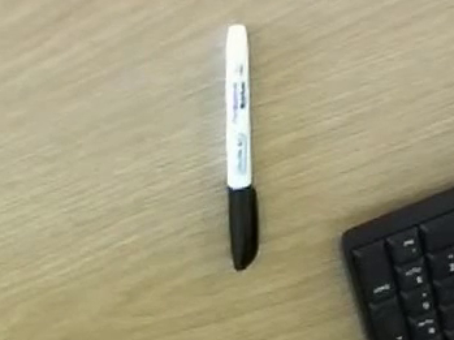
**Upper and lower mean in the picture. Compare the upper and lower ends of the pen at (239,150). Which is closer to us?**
Upper.

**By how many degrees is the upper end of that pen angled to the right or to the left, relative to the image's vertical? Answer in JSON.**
{"direction": "left", "degrees": 3}

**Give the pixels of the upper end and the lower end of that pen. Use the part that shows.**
(233,24) and (245,270)

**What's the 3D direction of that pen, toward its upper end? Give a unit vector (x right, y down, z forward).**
[-0.07, -0.94, -0.35]

